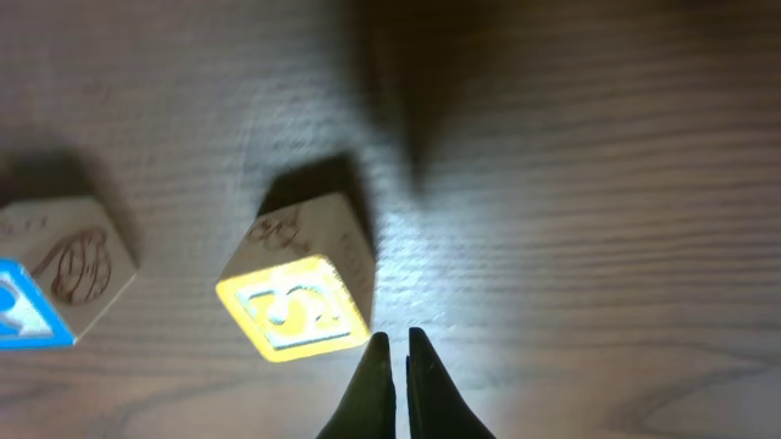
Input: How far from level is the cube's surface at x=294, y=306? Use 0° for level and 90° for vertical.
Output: 4°.
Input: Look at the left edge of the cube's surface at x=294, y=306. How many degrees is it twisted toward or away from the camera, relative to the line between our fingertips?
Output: 1° away.
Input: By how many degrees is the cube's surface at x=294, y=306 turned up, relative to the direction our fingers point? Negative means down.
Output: -3
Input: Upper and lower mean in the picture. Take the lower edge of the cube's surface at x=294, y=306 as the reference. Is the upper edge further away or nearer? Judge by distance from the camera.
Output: Nearer.
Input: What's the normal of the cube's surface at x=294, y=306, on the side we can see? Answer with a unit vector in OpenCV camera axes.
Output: [-0.01, 0.47, -0.88]
